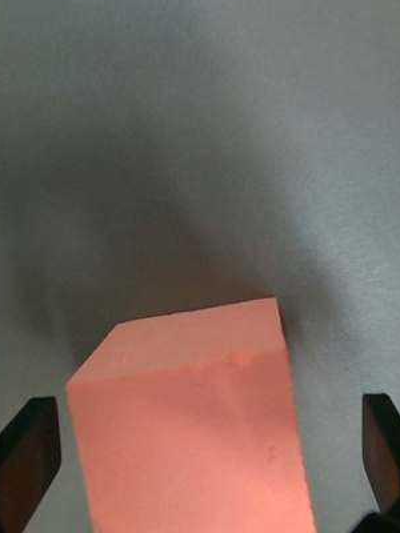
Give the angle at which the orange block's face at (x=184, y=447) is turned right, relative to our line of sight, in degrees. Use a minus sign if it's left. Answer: -6
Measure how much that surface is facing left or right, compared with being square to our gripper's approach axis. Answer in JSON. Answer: {"direction": "none", "degrees": 0}
